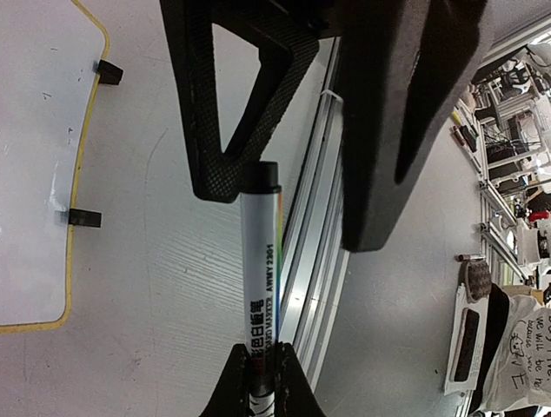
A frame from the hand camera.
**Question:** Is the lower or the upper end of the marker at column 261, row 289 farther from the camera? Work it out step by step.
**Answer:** Ends: lower column 261, row 416; upper column 262, row 161
Axis, upper to lower (right, down, forward): (-0.01, 0.98, 0.21)
Result: Lower.

